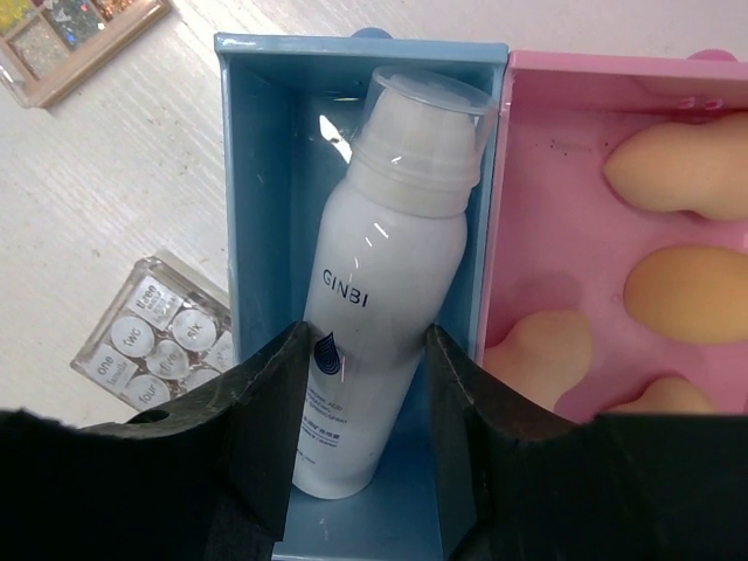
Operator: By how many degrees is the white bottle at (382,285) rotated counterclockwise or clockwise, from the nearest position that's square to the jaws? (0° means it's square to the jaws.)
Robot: 13 deg clockwise
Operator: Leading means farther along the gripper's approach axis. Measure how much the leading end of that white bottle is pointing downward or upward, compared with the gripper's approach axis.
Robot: 69 deg upward
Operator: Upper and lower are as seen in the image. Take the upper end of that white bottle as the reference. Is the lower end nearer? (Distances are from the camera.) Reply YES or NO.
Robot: NO
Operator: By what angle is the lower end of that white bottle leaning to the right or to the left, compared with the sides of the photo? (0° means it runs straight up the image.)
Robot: 14 deg to the left
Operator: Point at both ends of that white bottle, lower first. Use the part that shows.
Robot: (330,500) and (434,73)
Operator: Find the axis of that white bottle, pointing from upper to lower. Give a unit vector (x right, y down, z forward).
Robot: [-0.20, 0.85, 0.48]
